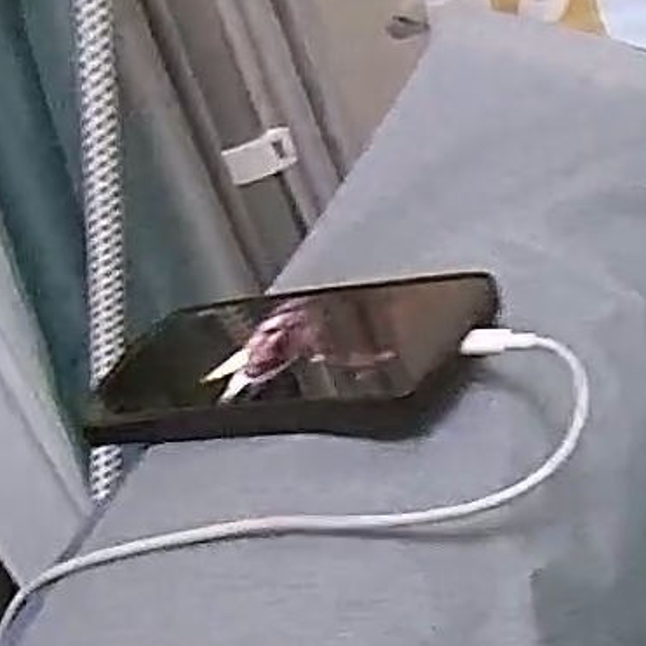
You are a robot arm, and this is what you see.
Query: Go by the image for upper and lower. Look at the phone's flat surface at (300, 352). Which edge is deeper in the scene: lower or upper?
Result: The upper edge.
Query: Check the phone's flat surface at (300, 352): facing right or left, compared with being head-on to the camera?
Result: Left.
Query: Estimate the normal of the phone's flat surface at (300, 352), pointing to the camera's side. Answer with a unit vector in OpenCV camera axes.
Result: [-0.37, -0.83, -0.43]
